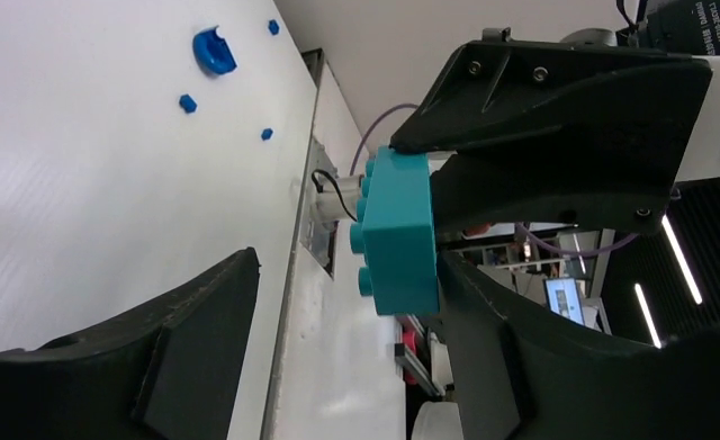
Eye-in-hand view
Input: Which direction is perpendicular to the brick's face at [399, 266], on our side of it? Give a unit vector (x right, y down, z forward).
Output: [-0.11, 0.49, -0.87]
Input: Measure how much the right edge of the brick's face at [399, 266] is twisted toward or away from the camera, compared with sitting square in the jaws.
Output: 6 deg toward the camera
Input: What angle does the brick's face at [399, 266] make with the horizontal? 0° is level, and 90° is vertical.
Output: 86 deg
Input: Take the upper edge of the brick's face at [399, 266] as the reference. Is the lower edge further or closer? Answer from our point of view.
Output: Further
